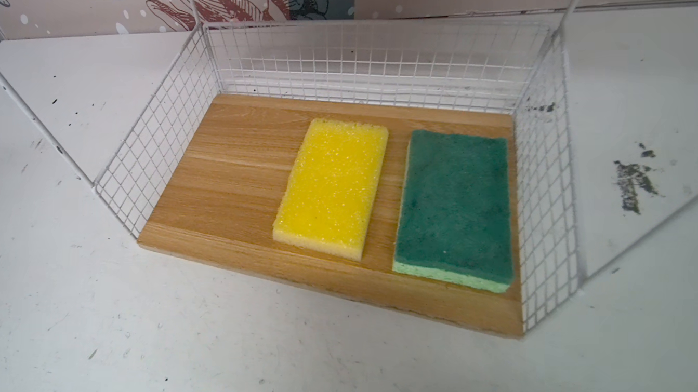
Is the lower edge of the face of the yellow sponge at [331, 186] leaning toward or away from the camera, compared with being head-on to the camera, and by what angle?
39° toward
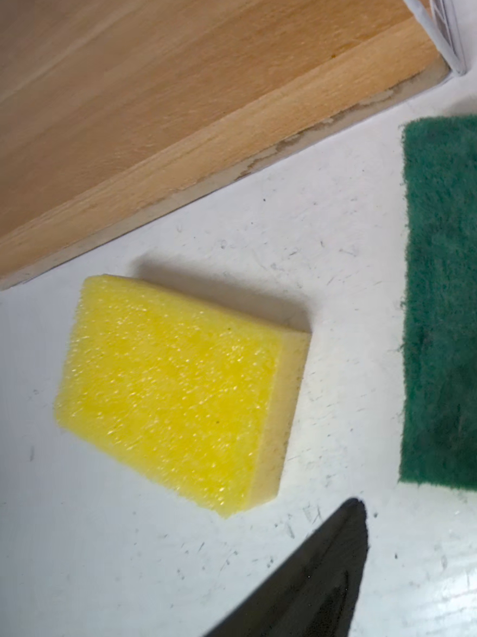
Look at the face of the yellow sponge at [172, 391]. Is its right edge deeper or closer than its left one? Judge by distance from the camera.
closer
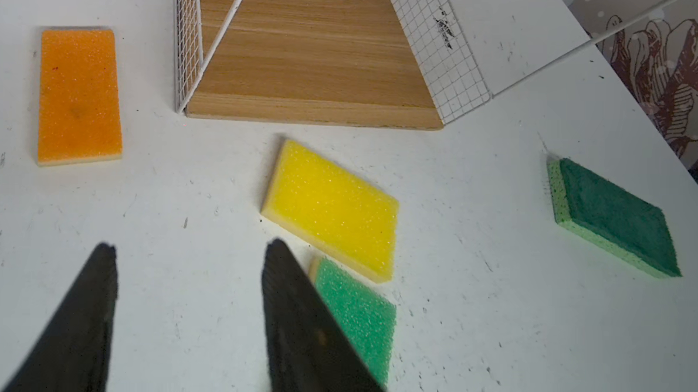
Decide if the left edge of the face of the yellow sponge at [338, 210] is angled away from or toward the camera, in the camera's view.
toward
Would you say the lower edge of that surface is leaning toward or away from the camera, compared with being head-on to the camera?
toward
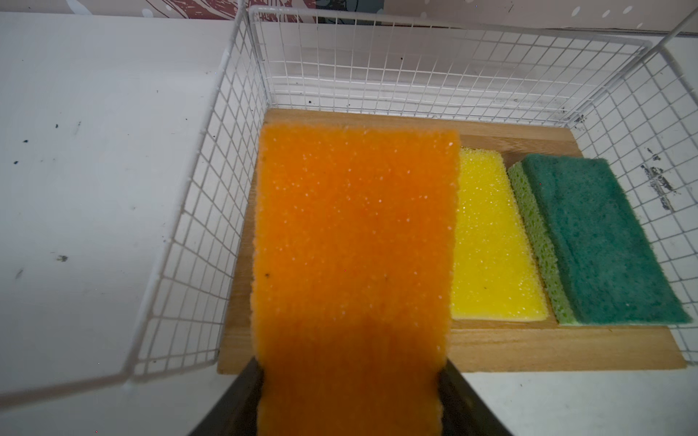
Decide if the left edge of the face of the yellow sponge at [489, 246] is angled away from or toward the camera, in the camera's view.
toward
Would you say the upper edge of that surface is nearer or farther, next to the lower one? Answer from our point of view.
farther
